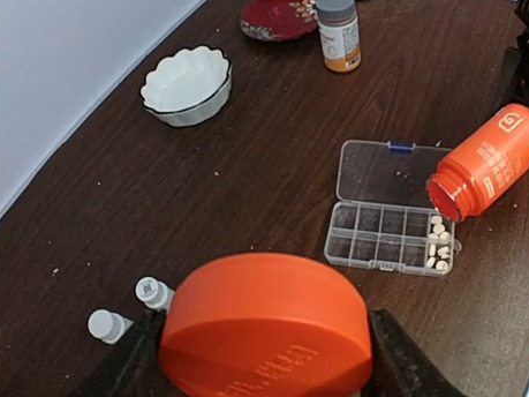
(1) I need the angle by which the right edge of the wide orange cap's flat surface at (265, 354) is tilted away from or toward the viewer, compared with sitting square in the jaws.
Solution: 3° toward the viewer
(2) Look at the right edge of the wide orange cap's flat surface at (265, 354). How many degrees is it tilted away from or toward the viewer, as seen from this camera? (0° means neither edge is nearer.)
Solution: 5° toward the viewer
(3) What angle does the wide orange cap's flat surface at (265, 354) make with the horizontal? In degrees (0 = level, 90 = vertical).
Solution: 60°
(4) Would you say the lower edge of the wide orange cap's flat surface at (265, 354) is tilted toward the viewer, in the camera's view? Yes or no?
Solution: No
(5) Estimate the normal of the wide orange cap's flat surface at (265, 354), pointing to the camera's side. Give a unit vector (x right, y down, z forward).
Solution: [-0.05, 0.49, -0.87]
